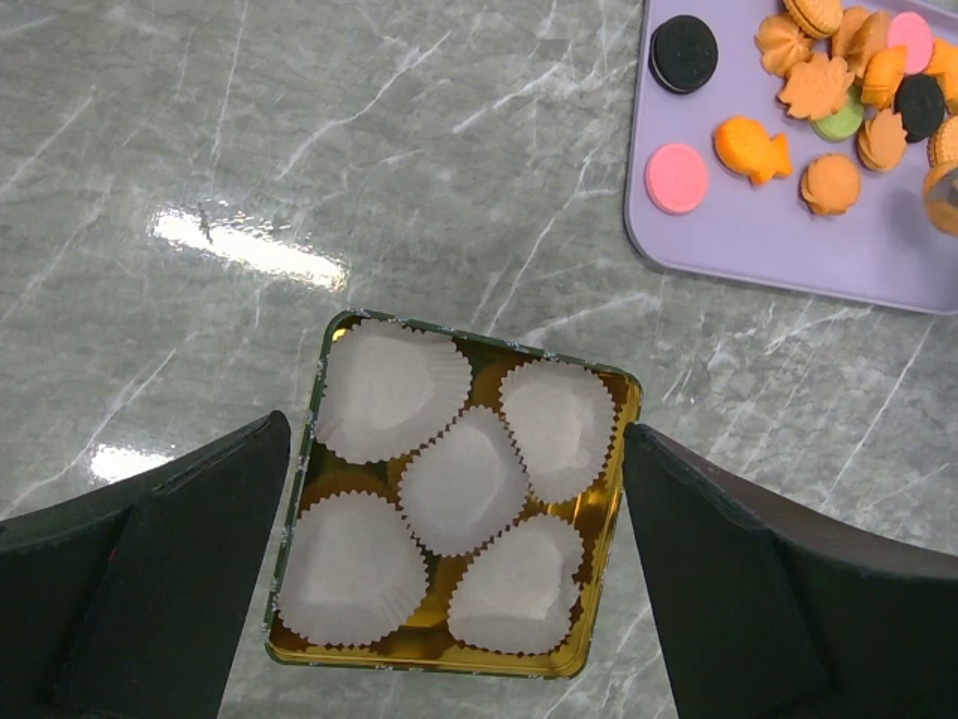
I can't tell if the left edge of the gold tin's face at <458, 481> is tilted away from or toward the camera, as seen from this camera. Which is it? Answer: toward the camera
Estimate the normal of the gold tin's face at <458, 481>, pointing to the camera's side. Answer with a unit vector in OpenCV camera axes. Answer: x=0.25, y=0.03, z=-0.97
